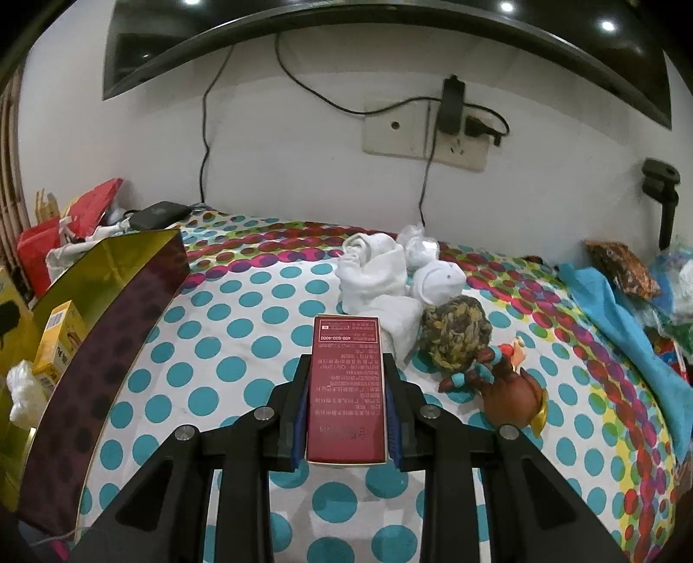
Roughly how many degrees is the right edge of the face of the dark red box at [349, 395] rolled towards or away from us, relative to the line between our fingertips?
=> 0°
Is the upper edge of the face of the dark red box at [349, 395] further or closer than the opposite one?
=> further
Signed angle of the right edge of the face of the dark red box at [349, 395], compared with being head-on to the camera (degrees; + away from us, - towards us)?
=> 1
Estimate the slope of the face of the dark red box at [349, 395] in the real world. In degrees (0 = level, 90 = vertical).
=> 15°
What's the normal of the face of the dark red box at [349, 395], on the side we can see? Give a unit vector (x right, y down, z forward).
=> x=0.01, y=-0.65, z=-0.76
